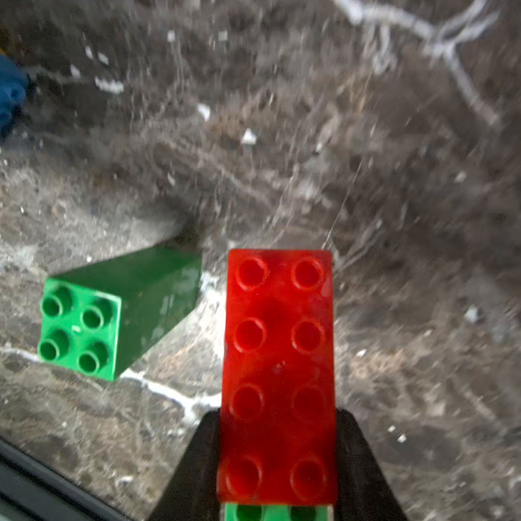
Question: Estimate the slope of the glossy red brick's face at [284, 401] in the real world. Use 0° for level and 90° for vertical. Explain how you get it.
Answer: Normal (right, down, forward): (-0.04, -0.15, -0.99)
Up: (-0.19, 0.19, -0.96)
Result: 22°

